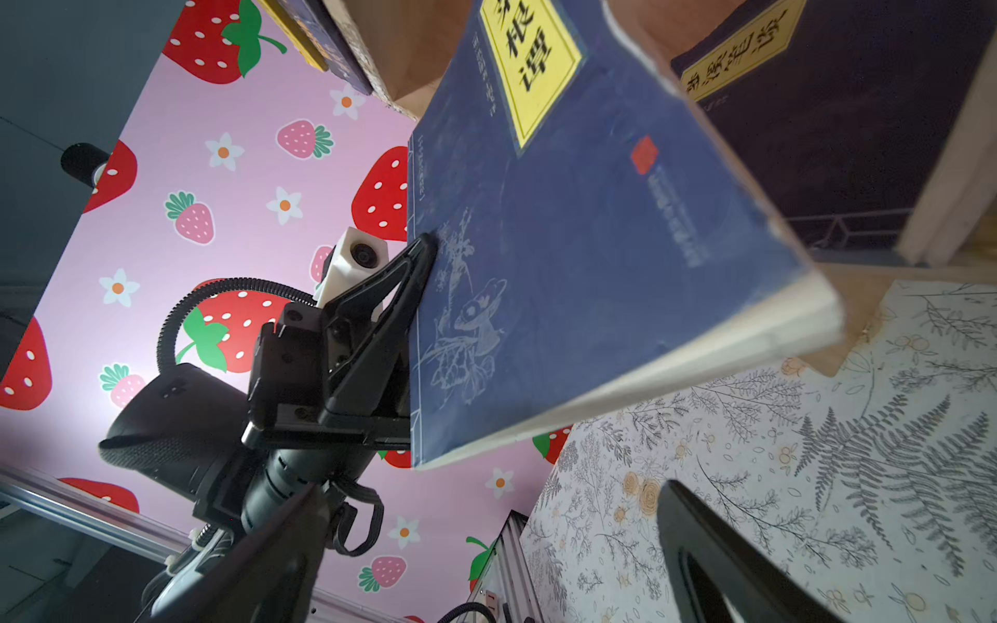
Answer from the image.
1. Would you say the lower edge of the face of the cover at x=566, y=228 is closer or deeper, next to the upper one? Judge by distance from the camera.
closer
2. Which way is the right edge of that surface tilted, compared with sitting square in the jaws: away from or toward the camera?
toward
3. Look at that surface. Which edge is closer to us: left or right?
right
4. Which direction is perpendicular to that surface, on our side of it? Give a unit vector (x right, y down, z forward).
[-0.80, -0.19, -0.56]
